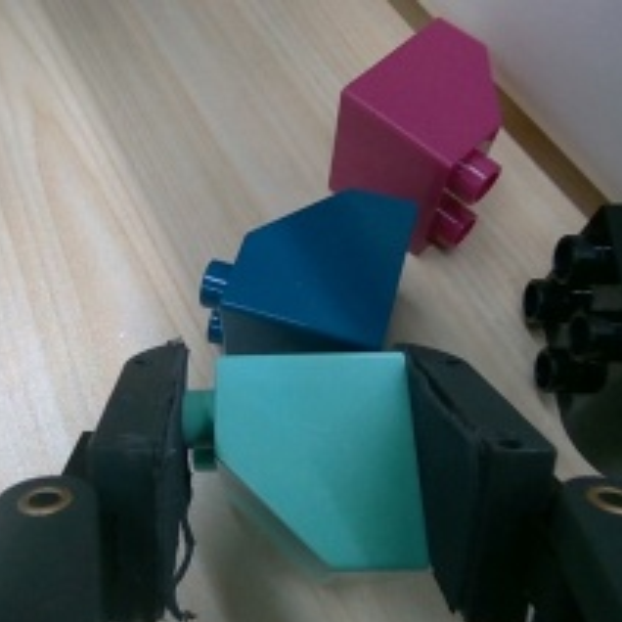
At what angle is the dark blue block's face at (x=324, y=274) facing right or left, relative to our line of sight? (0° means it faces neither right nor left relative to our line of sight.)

right by 5 degrees

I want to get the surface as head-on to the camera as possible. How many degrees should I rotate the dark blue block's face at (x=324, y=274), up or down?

turn it down by 32 degrees

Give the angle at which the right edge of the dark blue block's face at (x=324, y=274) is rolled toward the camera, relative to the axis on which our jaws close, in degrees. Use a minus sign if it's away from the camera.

3

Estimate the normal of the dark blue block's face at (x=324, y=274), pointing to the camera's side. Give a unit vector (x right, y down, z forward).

x=0.06, y=-0.47, z=-0.88

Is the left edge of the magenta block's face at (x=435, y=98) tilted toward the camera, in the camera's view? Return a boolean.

true

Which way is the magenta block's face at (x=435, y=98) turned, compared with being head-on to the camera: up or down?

up

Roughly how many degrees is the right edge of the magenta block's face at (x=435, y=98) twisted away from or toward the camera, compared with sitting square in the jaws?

toward the camera by 3 degrees

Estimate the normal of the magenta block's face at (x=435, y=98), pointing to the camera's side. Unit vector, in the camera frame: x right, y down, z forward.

x=0.07, y=-0.47, z=-0.88

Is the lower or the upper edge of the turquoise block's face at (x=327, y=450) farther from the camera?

the upper edge

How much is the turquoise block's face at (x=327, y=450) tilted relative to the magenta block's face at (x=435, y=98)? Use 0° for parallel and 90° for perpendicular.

7 degrees

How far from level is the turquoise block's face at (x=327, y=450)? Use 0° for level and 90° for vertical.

7 degrees

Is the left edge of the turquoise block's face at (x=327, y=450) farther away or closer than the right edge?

closer

